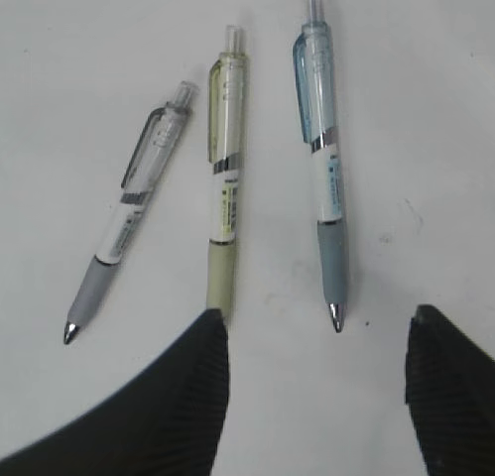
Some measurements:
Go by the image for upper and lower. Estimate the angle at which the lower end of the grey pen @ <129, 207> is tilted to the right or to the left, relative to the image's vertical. Left by 24 degrees.
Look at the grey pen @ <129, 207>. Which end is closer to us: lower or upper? Upper.
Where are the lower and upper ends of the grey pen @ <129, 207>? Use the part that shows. <68, 344> and <185, 80>
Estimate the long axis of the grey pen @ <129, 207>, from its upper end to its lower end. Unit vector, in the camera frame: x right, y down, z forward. (-0.43, 0.83, 0.37)
